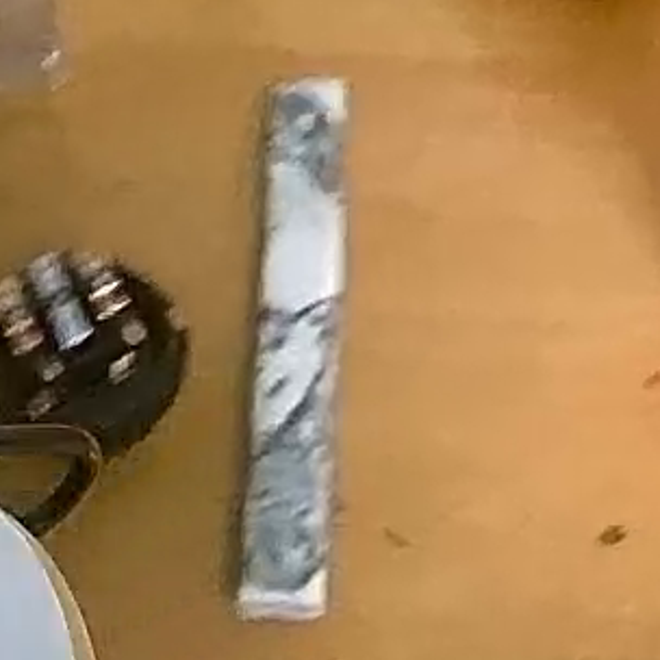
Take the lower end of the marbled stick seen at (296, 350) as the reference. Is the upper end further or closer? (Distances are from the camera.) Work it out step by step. Ends: upper (305, 78); lower (278, 622)
Axis, lower to upper (right, down, forward): [0.03, -0.86, 0.51]
Result: Further
